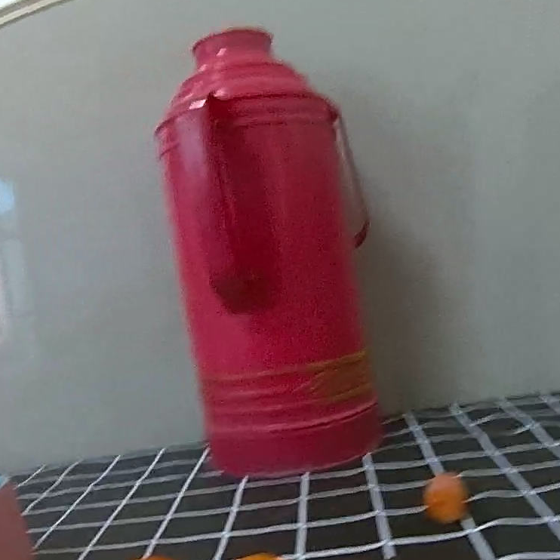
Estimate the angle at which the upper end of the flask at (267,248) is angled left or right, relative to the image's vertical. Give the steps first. Ends: upper (245,27); lower (292,474)
Result: Left by 6 degrees.
